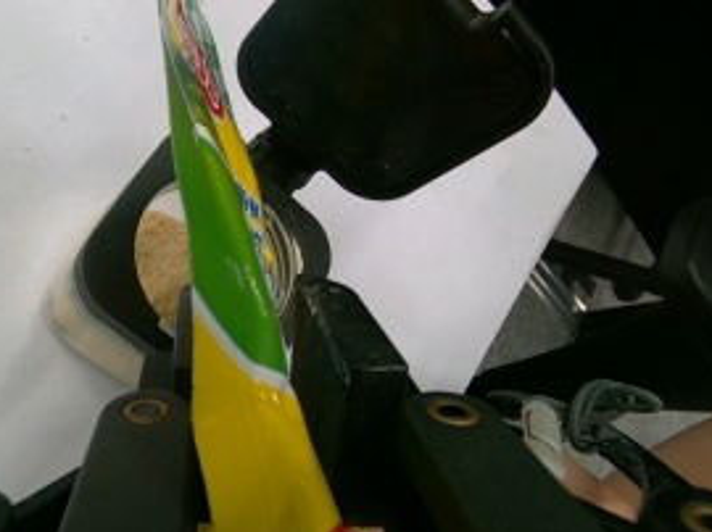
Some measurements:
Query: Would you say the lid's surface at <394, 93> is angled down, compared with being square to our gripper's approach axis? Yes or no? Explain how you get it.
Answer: Normal (right, down, forward): x=-0.30, y=0.68, z=-0.67
Fingers: x=-0.24, y=-0.22, z=0.94
Result: Yes.
